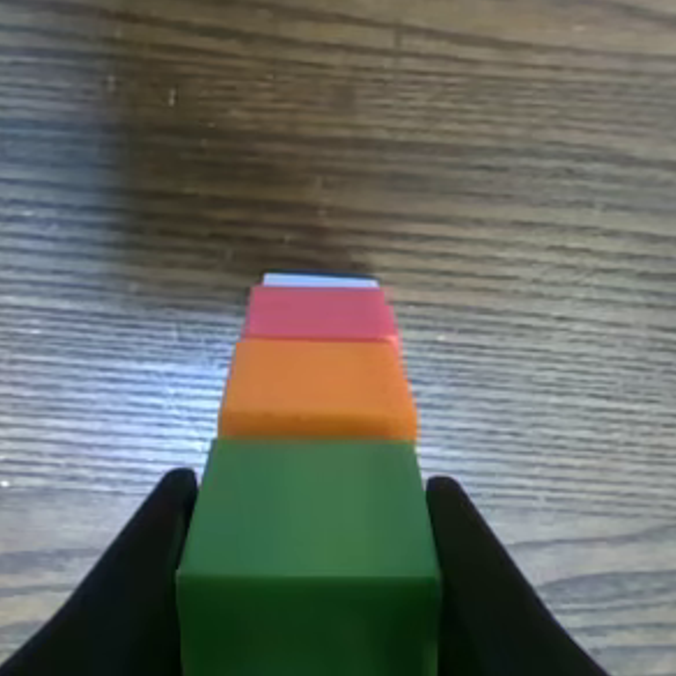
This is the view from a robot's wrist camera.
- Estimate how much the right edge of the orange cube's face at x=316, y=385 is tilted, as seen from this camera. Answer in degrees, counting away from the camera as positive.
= 3
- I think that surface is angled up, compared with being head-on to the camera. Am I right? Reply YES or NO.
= YES
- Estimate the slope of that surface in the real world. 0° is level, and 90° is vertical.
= 86 deg
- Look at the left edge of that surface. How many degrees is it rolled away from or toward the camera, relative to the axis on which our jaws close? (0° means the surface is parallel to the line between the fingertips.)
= 0 deg
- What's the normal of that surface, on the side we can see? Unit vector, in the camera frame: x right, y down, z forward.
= (0.03, -0.91, -0.40)
